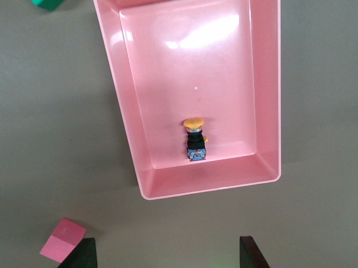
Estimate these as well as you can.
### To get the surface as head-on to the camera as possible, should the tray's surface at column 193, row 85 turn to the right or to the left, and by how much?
turn it 4° left

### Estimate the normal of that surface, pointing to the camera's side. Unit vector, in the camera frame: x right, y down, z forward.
(0.01, 0.32, -0.95)

